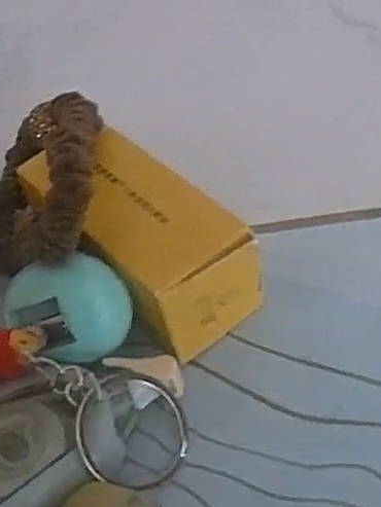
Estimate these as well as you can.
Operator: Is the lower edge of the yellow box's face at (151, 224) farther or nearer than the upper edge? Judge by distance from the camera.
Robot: Nearer
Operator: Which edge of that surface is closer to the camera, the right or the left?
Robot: The right edge
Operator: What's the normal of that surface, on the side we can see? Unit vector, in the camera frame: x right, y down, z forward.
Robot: [-0.20, -0.60, -0.77]
